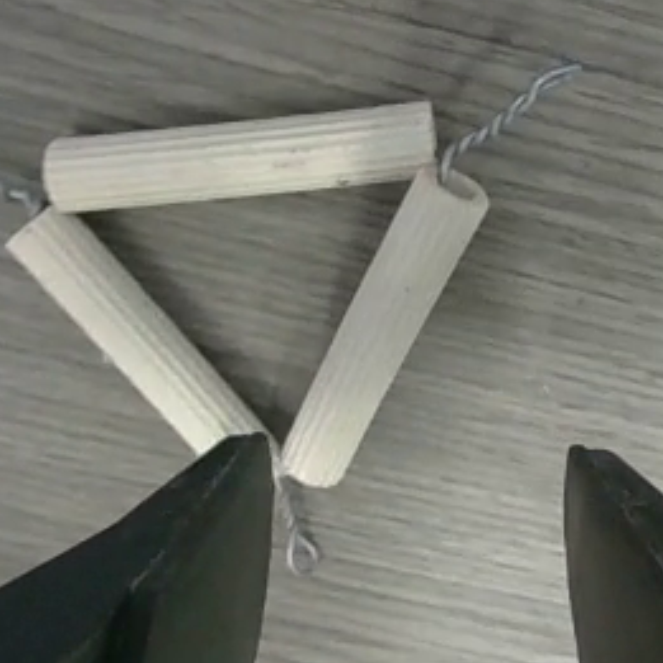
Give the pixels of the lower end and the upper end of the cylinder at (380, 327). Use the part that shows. (300, 481) and (459, 174)
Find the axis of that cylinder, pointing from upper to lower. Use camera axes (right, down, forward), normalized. x=-0.38, y=0.79, z=0.48
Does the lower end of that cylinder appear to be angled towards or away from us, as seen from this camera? away
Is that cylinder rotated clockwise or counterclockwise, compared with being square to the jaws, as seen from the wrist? CW
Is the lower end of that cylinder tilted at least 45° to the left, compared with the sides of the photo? no
